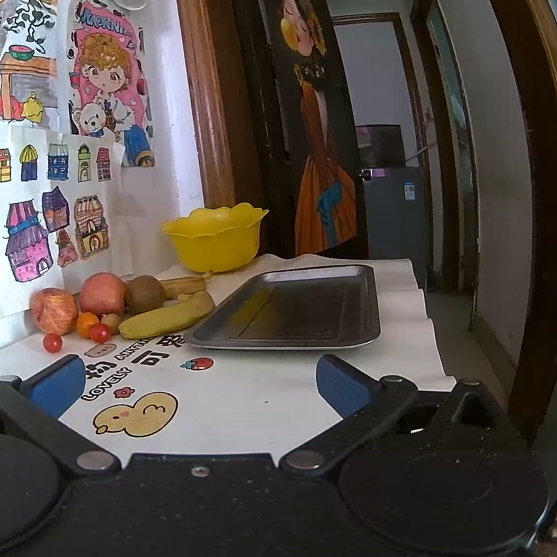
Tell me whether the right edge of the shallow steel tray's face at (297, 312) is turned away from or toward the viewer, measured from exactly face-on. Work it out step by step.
Normal (right, down, forward): x=-0.10, y=-0.96, z=-0.25
Result: Toward
